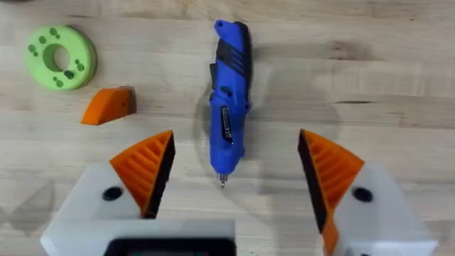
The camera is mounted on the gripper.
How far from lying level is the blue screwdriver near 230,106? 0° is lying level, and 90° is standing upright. 3 degrees
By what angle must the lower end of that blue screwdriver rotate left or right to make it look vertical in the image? turn it right by 5 degrees
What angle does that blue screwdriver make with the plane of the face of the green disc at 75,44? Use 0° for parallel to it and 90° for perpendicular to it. 3 degrees
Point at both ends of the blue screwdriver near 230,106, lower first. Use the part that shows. 222,188 and 237,21
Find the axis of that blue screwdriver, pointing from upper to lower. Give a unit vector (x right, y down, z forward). [-0.09, 0.99, 0.13]
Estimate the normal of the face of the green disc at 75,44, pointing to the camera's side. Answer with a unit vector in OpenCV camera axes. [-0.03, 0.18, -0.98]
